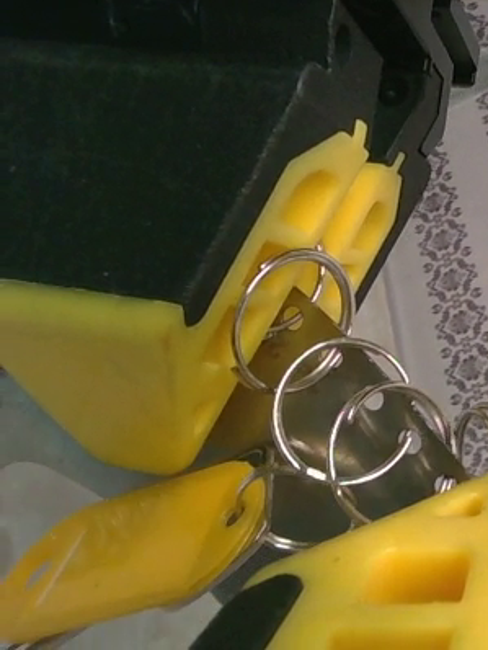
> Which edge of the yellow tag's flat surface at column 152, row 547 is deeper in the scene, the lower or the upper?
upper
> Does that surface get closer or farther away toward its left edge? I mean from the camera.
farther away
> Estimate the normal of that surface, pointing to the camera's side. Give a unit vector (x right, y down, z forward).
(-0.57, -0.45, -0.69)
